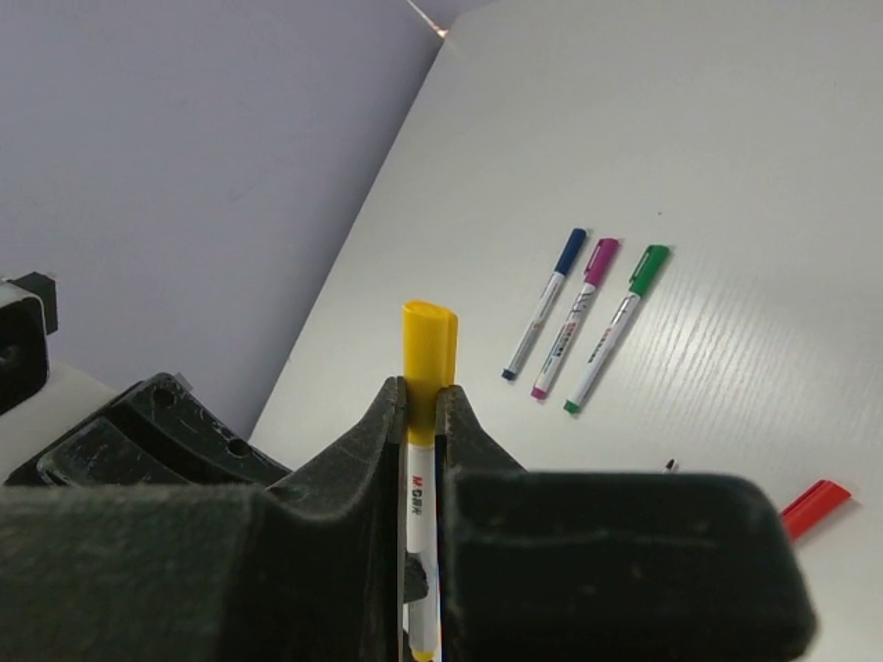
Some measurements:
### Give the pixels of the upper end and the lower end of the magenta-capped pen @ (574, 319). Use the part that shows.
(612, 237) and (537, 398)

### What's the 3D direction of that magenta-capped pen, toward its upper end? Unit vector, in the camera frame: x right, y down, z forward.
(0.44, -0.90, 0.06)

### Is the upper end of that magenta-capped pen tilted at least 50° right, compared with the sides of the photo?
no

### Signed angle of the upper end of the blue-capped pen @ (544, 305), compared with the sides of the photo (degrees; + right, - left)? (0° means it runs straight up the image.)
26

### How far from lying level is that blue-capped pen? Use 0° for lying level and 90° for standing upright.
1°

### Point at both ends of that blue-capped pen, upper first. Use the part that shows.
(581, 228) and (508, 380)

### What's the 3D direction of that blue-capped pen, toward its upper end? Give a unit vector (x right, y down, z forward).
(0.44, -0.90, 0.03)

